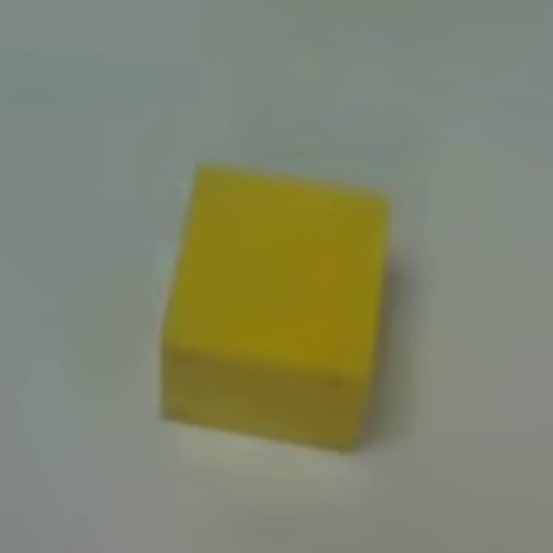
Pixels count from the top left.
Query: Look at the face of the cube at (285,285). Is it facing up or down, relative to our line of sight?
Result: up
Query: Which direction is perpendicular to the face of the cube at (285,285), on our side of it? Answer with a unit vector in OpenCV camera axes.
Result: x=0.08, y=-0.46, z=-0.89
